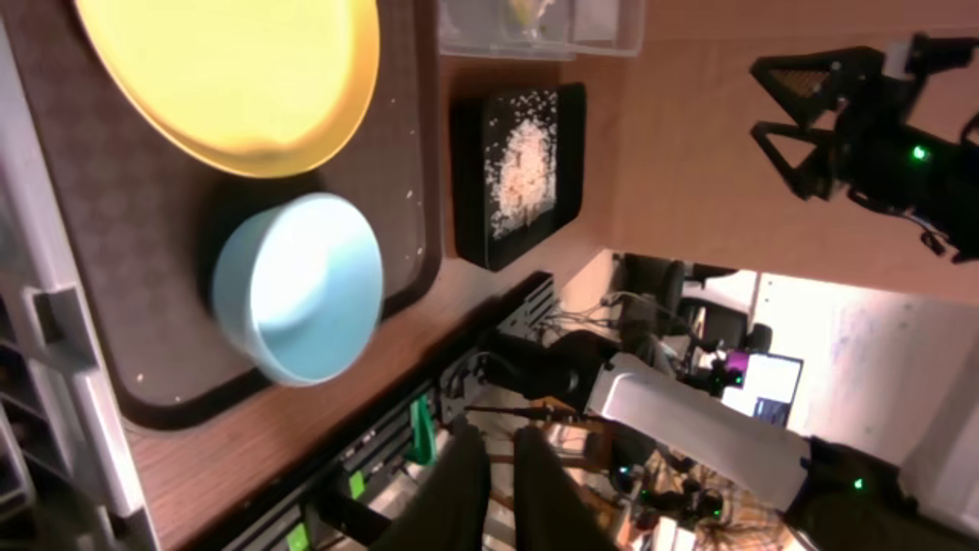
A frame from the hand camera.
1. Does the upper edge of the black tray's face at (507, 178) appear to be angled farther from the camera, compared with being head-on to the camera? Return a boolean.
False
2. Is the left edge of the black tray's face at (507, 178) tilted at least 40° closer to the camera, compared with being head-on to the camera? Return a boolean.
True
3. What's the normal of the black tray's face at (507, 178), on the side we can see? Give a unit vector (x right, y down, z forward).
(0.85, 0.18, -0.49)
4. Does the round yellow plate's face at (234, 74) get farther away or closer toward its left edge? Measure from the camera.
Closer.
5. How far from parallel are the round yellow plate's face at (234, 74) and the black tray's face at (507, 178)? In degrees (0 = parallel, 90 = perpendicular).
1°.
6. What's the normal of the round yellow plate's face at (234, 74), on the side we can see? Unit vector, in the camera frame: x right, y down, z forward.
(0.86, 0.18, -0.48)
